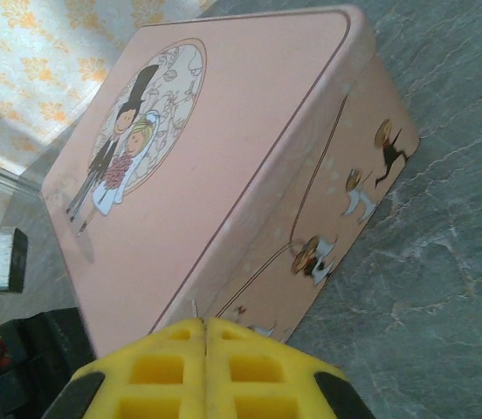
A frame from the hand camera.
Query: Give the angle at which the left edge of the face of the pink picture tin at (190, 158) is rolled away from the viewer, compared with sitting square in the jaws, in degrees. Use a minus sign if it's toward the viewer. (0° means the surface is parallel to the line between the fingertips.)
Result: 42
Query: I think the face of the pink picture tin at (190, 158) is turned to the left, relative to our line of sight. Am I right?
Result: Yes
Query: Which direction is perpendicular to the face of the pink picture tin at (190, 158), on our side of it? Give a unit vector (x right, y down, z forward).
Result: [-0.61, -0.36, -0.70]
